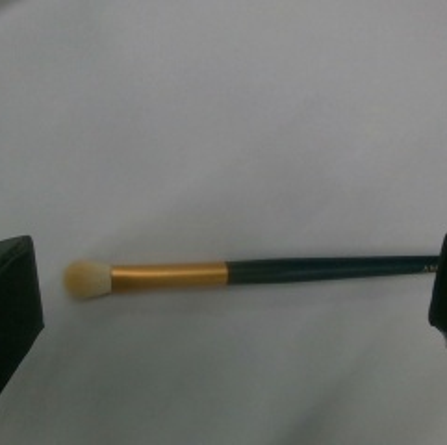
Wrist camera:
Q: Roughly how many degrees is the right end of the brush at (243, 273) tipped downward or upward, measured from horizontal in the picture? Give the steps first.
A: Ends: right (439, 264); left (65, 280)
Result: 3° up.
